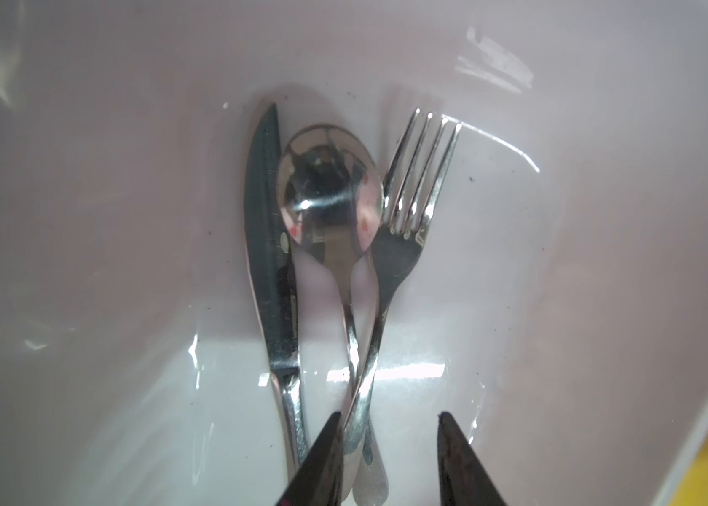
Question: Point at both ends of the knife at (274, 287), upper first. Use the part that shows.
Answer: (250, 101) and (299, 476)

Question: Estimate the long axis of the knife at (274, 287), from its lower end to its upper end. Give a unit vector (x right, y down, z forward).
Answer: x=-0.04, y=-0.96, z=-0.28

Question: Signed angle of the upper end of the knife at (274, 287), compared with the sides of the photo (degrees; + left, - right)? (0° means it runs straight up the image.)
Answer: 7

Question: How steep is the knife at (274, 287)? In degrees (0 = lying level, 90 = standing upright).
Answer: 2°.

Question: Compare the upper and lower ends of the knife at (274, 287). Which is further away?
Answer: Lower.

